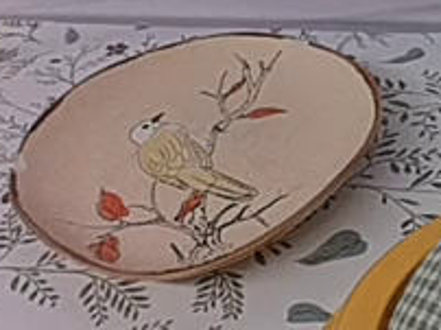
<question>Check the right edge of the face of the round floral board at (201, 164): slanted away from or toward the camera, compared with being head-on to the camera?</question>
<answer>Toward the camera</answer>
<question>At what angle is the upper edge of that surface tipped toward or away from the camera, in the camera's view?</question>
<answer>53° away from the camera</answer>
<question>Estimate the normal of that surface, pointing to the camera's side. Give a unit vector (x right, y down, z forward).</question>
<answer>[-0.25, -0.77, -0.59]</answer>
